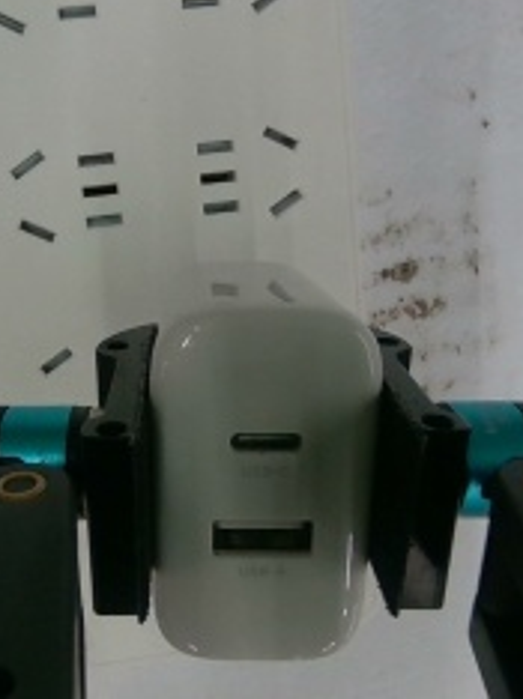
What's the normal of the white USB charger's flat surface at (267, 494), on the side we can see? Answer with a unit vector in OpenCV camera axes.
x=0.12, y=0.24, z=-0.96
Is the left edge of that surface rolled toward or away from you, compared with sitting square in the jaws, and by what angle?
0°
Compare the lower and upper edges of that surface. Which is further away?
the lower edge
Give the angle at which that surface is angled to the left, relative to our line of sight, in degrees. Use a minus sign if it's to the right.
-8
